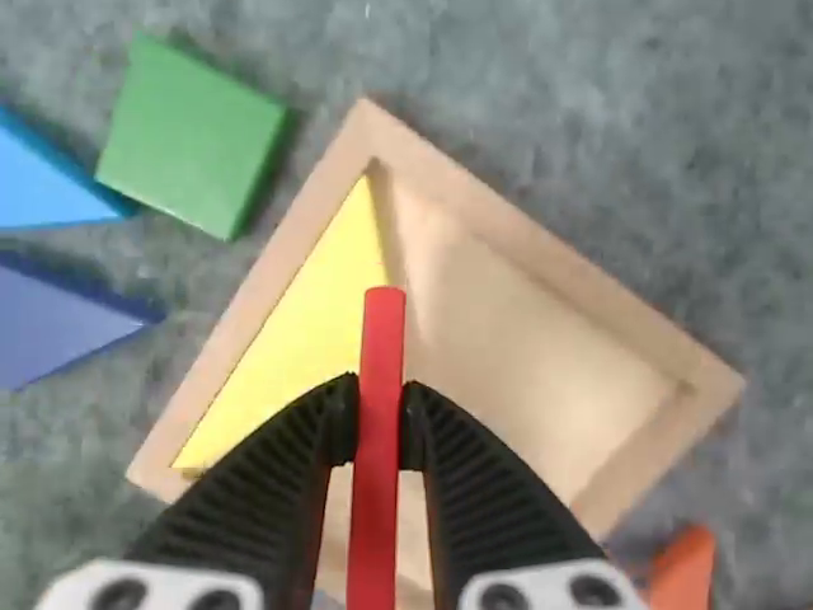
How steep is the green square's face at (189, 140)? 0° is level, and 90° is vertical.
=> 1 degree
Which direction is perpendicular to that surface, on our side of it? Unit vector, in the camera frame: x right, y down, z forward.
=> x=-0.03, y=0.29, z=-0.96
